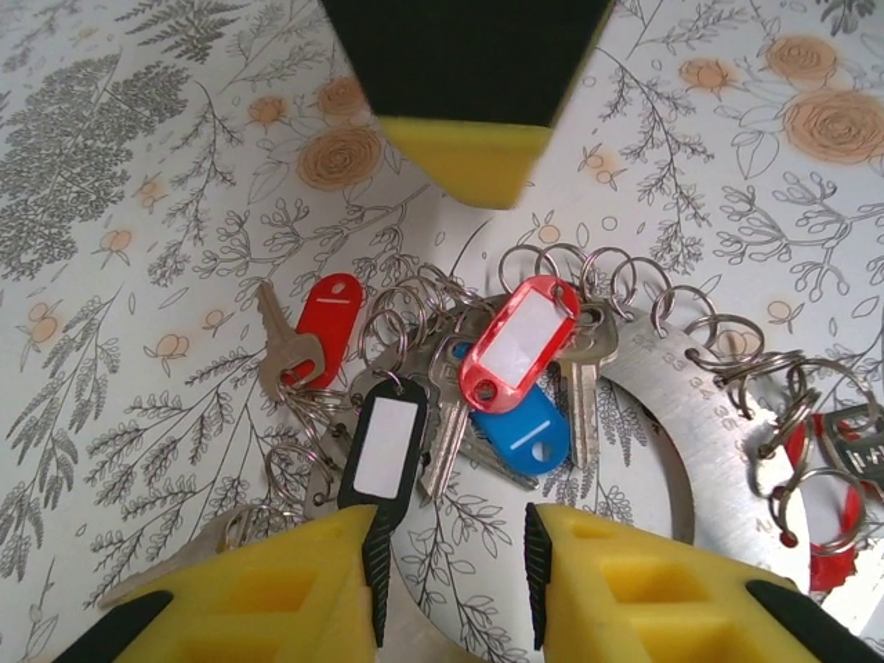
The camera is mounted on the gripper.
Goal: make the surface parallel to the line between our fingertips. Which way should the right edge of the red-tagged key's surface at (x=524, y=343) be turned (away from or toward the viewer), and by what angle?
turn it 2 deg away from the viewer
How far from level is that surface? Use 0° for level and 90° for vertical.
15 deg
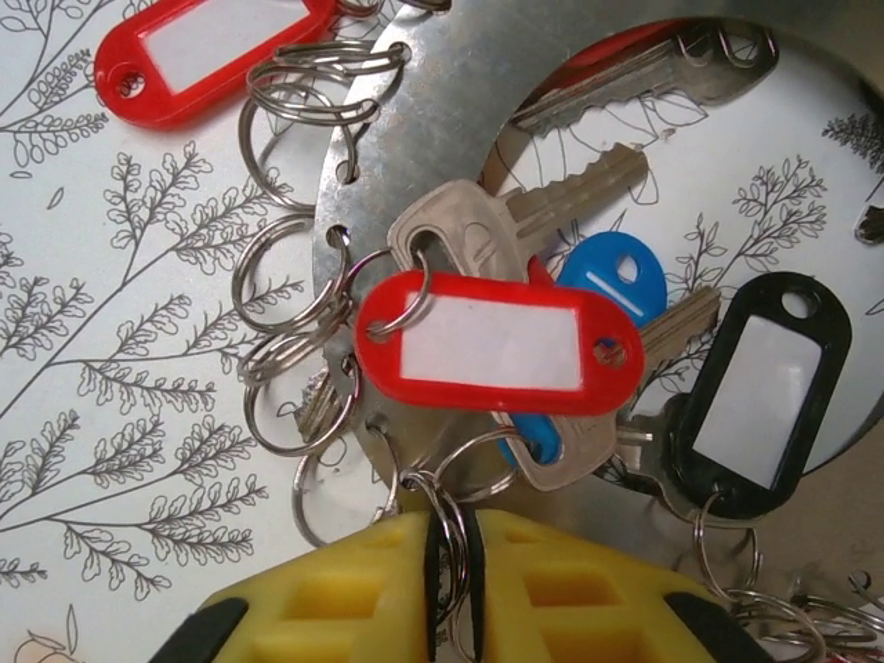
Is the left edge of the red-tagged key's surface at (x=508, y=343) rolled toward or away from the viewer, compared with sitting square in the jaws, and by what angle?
6 deg toward
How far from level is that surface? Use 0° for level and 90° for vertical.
10 deg
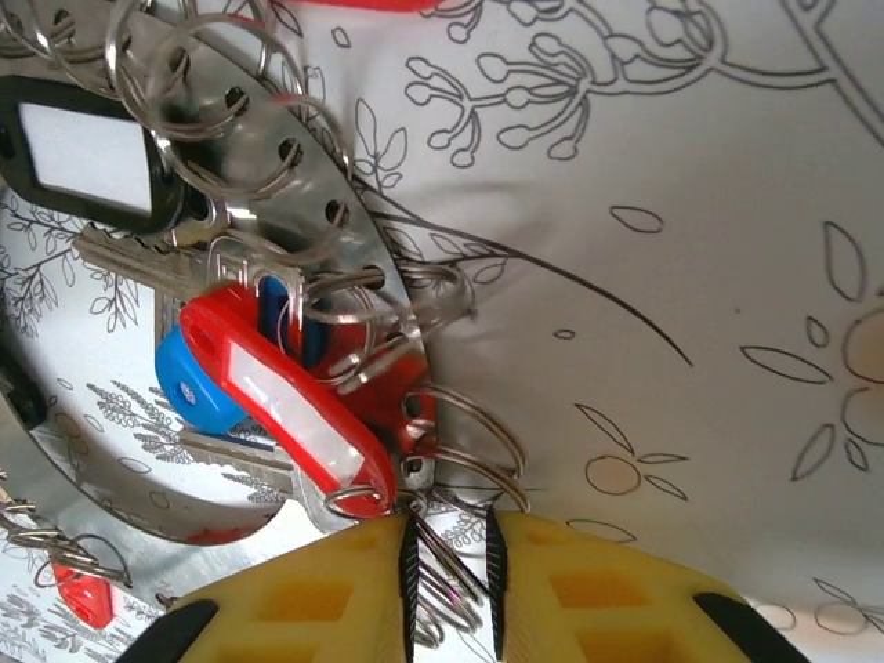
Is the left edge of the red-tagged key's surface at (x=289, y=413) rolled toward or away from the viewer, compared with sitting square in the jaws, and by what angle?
23 deg away
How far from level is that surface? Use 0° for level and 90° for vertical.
3 deg
